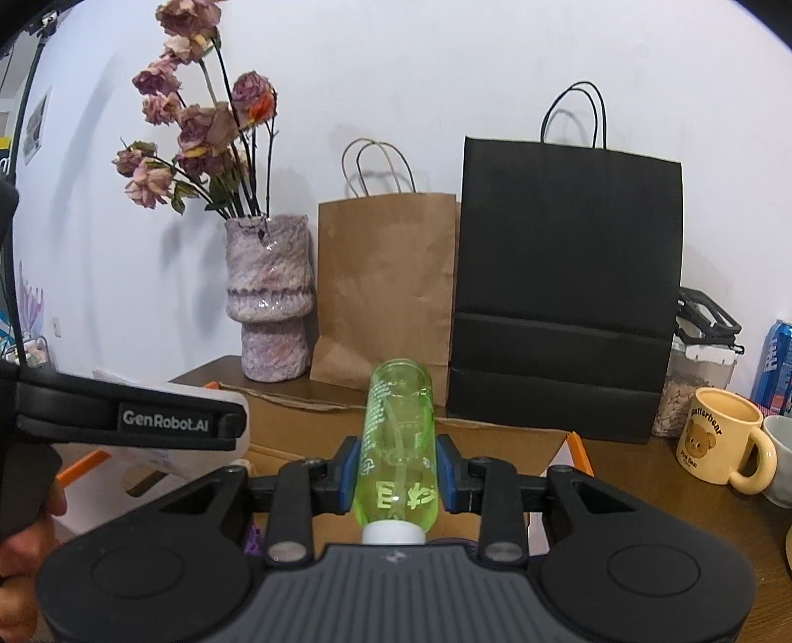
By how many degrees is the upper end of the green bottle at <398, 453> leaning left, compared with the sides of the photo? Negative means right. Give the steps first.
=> Ends: upper <407, 359>; lower <389, 546>
Result: -5
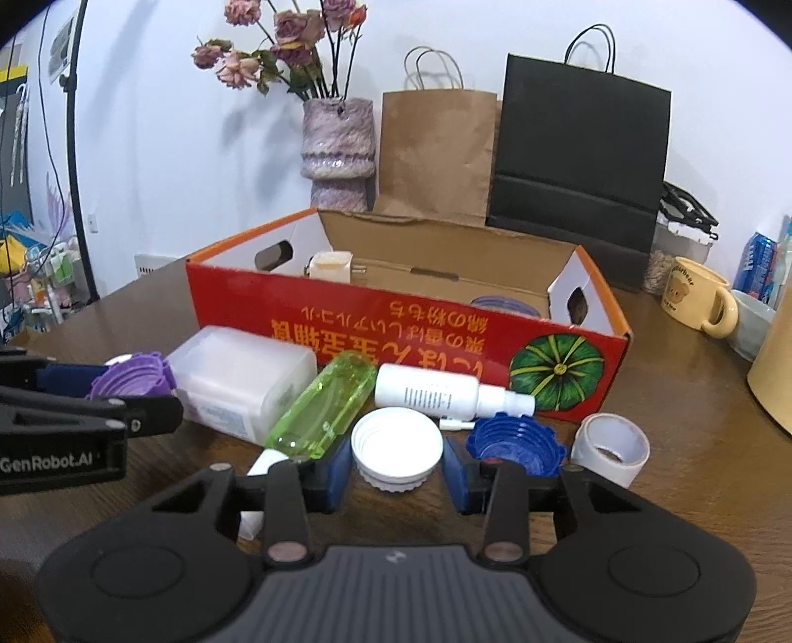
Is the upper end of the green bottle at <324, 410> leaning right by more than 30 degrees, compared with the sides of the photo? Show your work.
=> Ends: upper <366, 357>; lower <282, 462>
Result: Yes.
